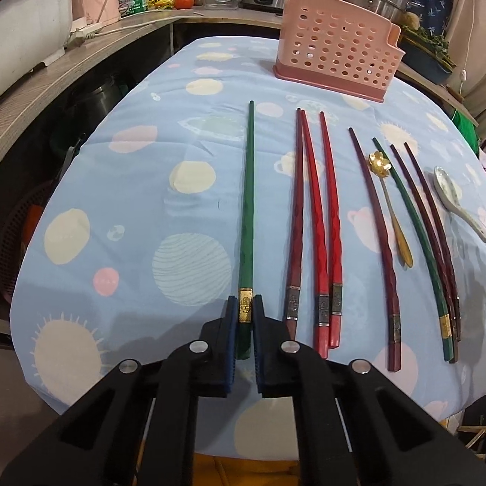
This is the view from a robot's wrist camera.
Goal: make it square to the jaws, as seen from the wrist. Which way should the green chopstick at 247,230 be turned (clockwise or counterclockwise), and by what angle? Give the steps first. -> Ends: upper 251,100; lower 243,359
Axis, lower to upper (right, down, forward): (0.04, -0.90, 0.44)
Fingers: (0.00, -0.27, 0.96)
Result: turn it counterclockwise by 2°
